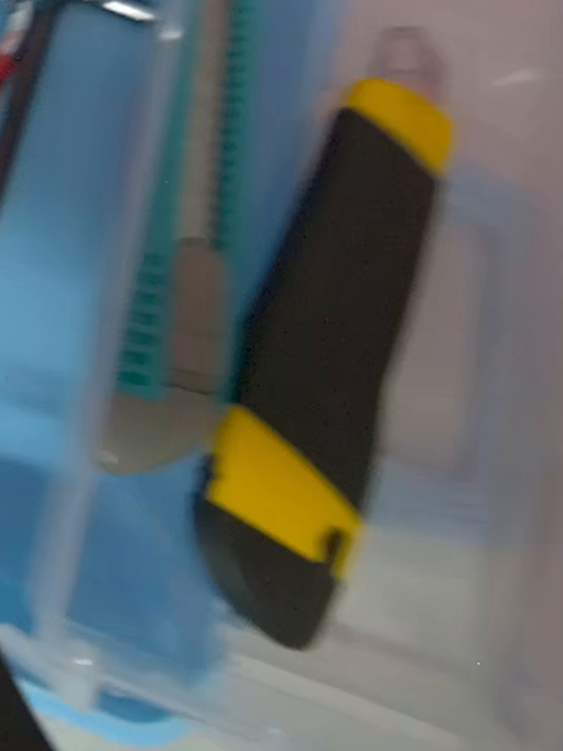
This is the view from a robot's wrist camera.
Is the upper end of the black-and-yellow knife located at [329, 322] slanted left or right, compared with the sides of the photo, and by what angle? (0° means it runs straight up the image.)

18 degrees right

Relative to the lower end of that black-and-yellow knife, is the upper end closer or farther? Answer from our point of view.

Farther

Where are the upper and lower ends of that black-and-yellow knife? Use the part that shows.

[423, 31] and [235, 616]

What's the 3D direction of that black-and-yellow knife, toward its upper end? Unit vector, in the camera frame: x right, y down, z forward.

(0.35, -0.92, 0.21)

